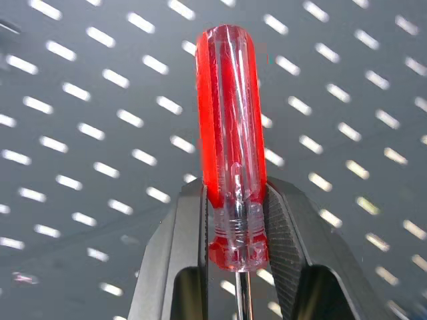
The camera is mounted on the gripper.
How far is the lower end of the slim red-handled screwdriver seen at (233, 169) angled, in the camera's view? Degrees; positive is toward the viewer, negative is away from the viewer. 0
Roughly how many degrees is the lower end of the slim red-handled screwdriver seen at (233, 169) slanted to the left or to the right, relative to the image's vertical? Right by 5°.
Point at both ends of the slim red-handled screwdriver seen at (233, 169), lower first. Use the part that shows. (247, 319) and (220, 25)
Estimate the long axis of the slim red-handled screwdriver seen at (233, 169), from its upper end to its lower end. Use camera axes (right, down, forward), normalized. (0.09, 1.00, -0.04)
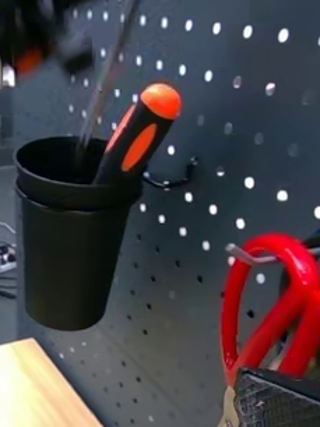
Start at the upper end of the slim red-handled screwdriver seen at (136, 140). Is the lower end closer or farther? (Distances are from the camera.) Farther.
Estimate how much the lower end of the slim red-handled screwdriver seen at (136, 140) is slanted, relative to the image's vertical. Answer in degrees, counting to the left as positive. 34
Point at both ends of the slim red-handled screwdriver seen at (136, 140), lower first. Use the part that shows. (103, 188) and (172, 87)
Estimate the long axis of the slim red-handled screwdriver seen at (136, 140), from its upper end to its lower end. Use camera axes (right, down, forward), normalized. (-0.57, 0.75, 0.34)
